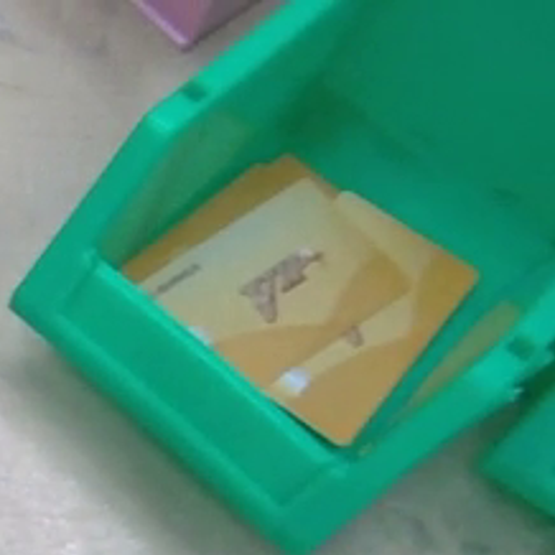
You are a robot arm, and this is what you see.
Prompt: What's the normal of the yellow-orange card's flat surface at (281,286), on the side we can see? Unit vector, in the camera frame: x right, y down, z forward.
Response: x=0.37, y=-0.53, z=-0.76

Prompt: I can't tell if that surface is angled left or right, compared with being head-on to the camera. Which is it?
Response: Right.

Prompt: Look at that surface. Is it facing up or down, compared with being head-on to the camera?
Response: Up.

